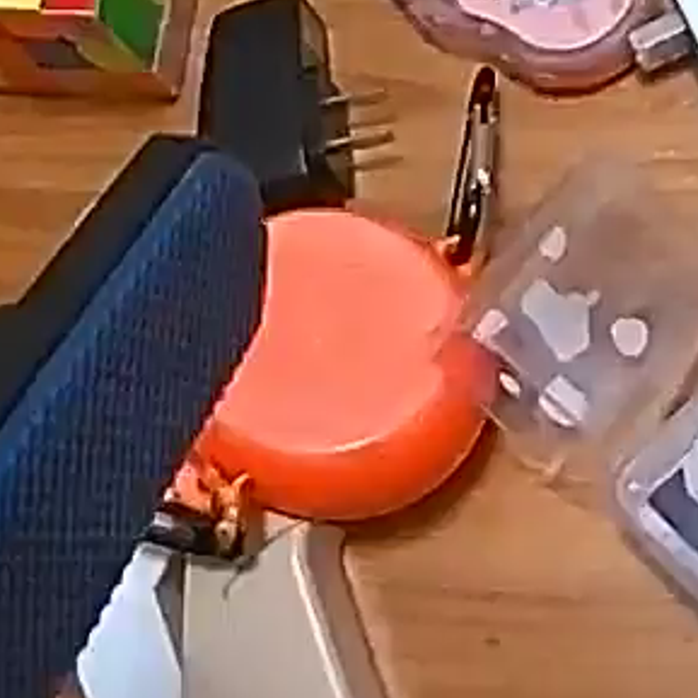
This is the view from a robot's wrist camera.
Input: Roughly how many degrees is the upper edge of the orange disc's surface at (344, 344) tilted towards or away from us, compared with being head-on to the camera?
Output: away by 20°
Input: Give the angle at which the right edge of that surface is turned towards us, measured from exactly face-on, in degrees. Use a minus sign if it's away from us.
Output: 14
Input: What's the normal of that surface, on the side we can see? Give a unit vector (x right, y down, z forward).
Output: [-0.22, -0.34, -0.92]
